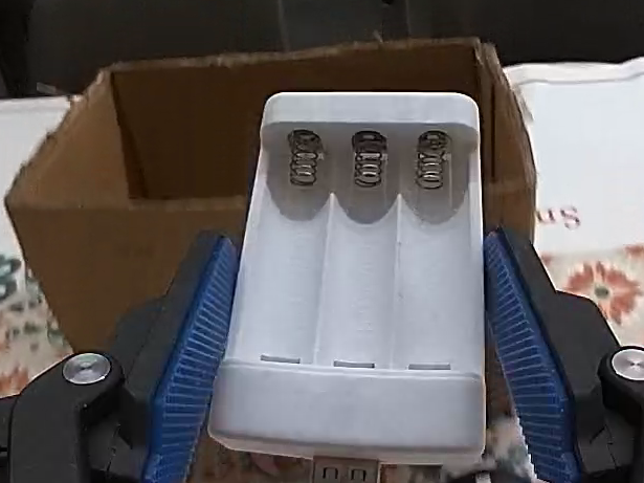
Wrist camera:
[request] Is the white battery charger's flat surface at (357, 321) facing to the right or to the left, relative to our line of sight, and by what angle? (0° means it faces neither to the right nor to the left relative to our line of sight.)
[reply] 3 deg to the left.
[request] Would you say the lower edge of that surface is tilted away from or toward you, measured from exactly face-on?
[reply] Toward me.
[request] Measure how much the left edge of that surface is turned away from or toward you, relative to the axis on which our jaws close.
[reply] 3 deg away from me.
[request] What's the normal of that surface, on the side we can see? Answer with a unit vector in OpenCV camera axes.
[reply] [-0.09, -0.55, -0.83]
